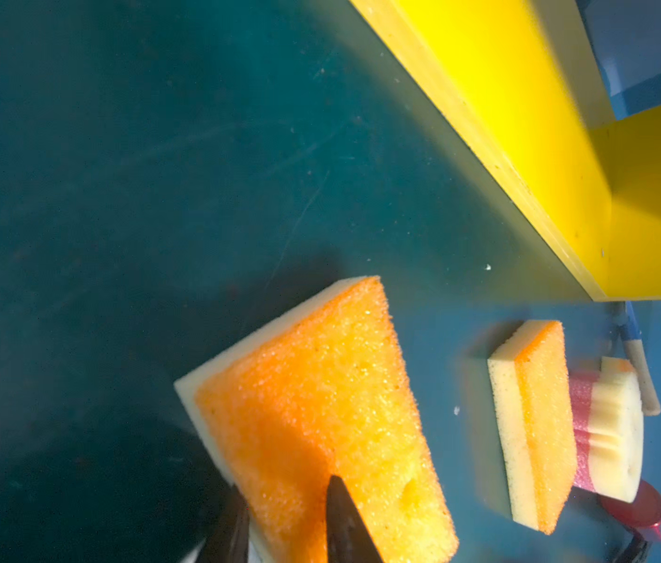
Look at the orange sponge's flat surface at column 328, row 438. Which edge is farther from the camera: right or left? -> the right edge
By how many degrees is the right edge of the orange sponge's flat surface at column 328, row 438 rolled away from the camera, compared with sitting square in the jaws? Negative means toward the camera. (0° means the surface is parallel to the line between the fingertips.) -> 29
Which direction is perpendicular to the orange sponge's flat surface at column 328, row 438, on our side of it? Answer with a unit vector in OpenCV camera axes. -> [0.61, -0.11, -0.79]
